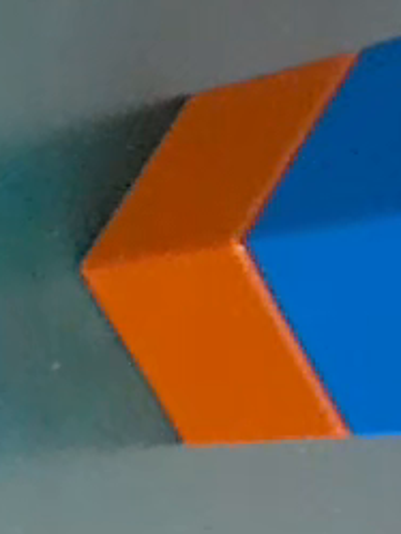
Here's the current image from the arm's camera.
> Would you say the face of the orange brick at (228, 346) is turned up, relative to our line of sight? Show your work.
Normal (right, down, forward): x=-0.43, y=0.62, z=-0.65
Result: nope
